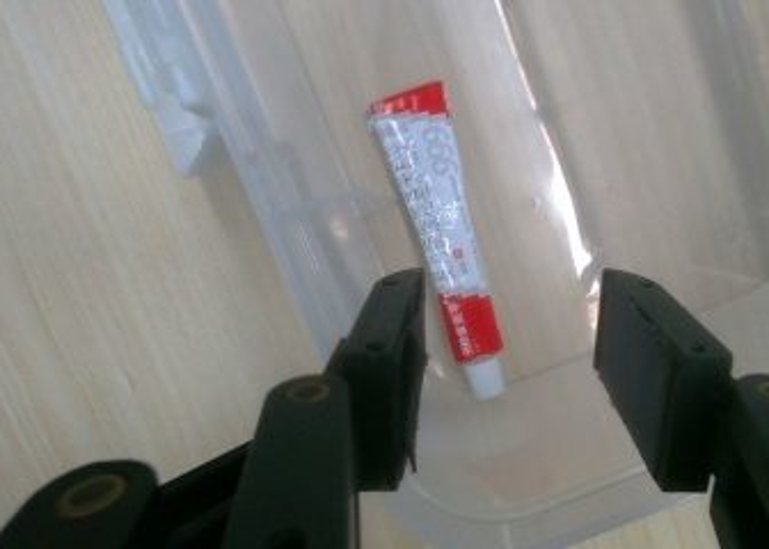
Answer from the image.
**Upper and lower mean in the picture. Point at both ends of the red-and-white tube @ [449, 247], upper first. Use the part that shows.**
[402, 91] and [494, 397]

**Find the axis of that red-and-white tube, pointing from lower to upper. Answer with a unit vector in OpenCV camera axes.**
(-0.29, -0.96, 0.00)

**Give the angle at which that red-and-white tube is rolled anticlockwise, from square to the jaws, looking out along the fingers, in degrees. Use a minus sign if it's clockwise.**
18

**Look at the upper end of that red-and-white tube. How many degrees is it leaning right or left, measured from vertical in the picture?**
left by 17°

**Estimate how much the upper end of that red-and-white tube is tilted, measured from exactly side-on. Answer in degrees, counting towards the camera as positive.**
-1

